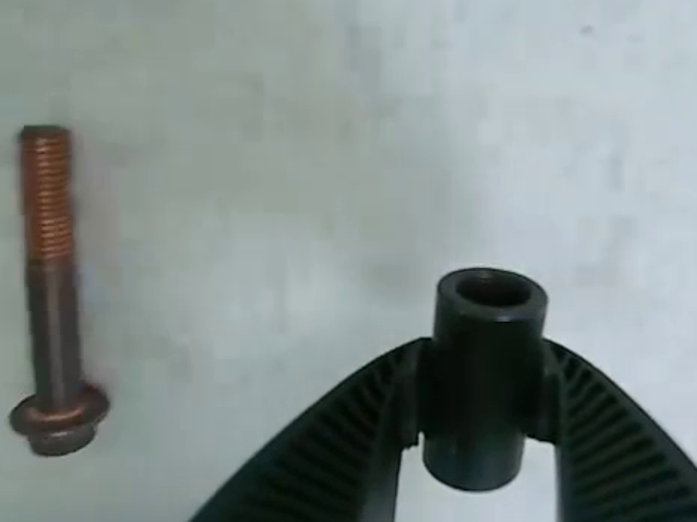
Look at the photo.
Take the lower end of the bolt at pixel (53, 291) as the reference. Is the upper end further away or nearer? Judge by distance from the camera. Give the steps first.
Ends: upper (45, 126); lower (63, 455)
Axis, lower to upper (right, down, forward): x=0.10, y=-0.93, z=-0.37
Result: Nearer

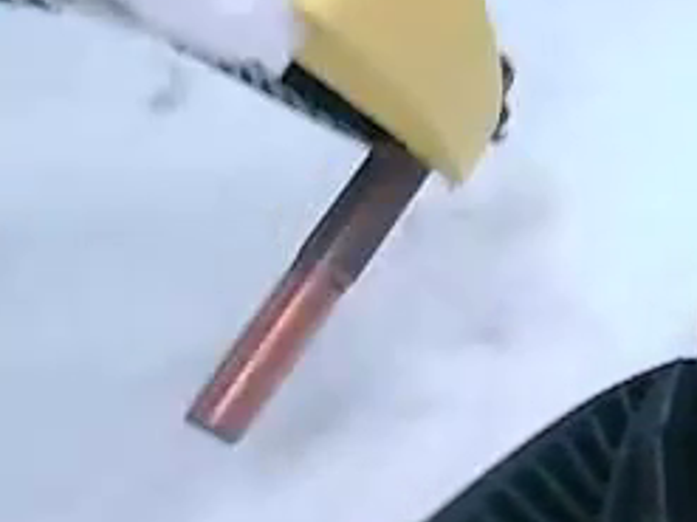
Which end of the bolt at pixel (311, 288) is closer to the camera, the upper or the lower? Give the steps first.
Ends: lower (208, 433); upper (407, 153)
Axis, upper to lower (right, down, forward): x=-0.53, y=0.81, z=-0.25
Result: Lower

